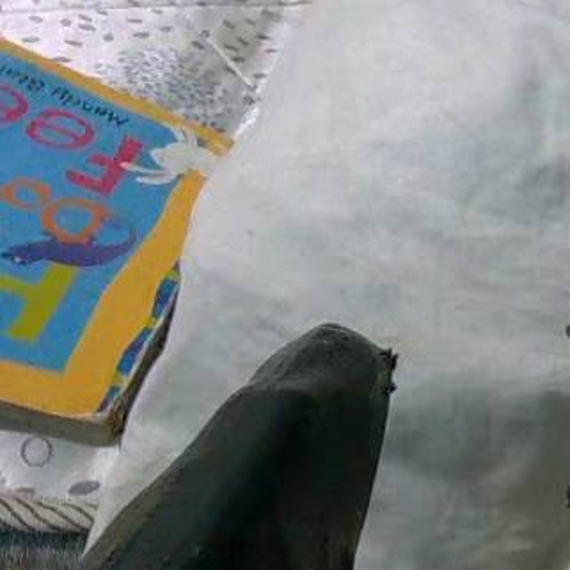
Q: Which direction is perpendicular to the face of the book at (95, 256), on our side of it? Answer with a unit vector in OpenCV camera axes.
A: (0.10, -0.71, -0.69)
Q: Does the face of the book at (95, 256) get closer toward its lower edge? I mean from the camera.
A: yes
